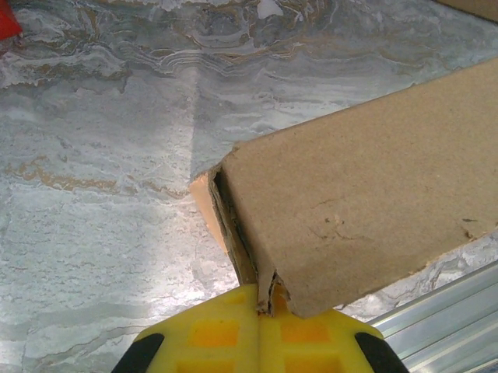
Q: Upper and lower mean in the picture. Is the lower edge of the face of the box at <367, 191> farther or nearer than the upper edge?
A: Nearer.
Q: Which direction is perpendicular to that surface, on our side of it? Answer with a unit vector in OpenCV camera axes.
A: x=0.04, y=-0.41, z=-0.91
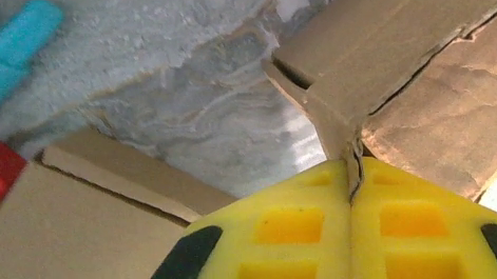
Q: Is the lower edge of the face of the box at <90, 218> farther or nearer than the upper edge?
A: Farther.
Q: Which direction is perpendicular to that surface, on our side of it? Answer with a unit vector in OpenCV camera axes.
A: x=-0.02, y=0.28, z=-0.96
